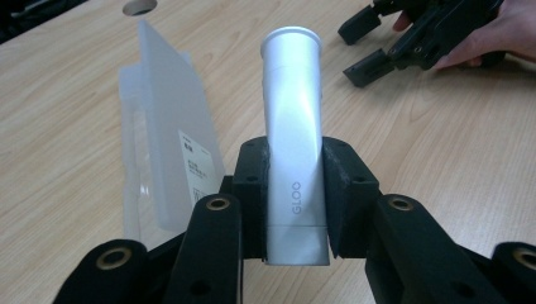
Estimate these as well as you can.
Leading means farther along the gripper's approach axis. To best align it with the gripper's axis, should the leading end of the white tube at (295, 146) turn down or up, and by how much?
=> Turn it 54° down
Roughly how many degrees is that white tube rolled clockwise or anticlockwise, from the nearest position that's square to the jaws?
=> 0°
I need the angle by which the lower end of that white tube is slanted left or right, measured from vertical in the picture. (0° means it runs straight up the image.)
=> 2° right
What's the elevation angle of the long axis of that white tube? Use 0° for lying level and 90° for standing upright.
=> 16°
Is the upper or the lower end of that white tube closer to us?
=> Lower
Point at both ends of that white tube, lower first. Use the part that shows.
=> (298, 264) and (291, 26)
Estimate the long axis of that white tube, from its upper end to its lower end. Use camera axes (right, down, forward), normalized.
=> [0.00, 0.95, -0.30]
